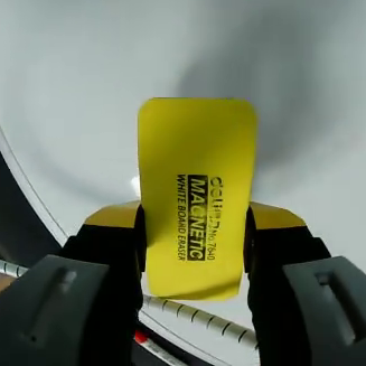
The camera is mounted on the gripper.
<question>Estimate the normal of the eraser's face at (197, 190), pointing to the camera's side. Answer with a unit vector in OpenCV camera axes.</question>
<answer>[-0.04, 0.32, -0.95]</answer>
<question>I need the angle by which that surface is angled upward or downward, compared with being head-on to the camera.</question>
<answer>21° downward</answer>
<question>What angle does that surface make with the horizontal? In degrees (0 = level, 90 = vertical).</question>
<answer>6°</answer>
